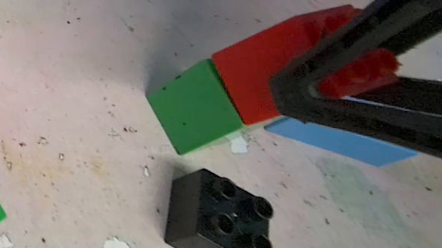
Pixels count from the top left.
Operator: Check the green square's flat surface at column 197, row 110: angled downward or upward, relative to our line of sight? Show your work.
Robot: Normal (right, down, forward): (-0.62, 0.31, -0.72)
Result: down
